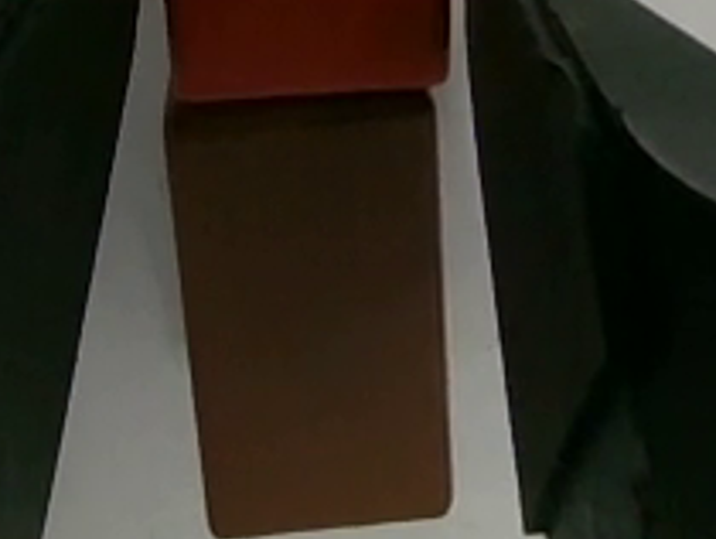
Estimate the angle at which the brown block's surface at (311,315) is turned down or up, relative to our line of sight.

down by 39 deg

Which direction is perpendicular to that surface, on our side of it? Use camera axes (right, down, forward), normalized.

x=0.07, y=0.60, z=-0.80

